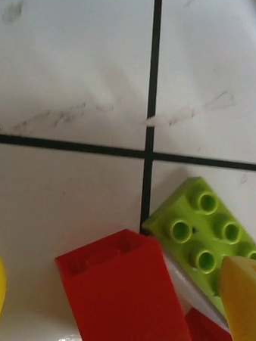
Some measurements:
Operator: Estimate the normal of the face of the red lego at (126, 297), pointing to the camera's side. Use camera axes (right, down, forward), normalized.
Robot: (0.24, -0.12, -0.96)
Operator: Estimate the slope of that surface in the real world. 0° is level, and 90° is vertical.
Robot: 5 deg
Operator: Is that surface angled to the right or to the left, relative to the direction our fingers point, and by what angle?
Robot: right by 12 deg
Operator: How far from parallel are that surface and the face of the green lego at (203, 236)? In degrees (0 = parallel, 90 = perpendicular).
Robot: 4 deg
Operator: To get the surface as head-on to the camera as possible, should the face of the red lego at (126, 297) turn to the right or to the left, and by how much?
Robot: turn it left by 14 deg
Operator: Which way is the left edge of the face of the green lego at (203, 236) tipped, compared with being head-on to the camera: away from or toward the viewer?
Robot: toward
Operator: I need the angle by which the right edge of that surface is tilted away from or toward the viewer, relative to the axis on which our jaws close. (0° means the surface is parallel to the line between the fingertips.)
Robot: away by 13 deg
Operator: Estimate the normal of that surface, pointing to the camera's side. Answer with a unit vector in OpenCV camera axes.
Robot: (0.29, -0.08, -0.95)
